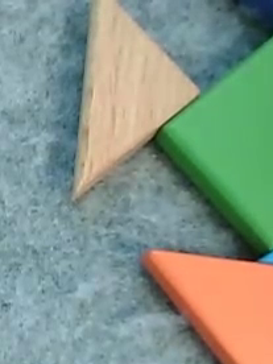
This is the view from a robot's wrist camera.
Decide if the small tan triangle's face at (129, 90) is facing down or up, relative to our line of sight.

up

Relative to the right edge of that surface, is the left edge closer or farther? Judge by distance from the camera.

closer

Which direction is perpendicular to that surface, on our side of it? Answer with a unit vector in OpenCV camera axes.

(0.19, -0.32, -0.93)

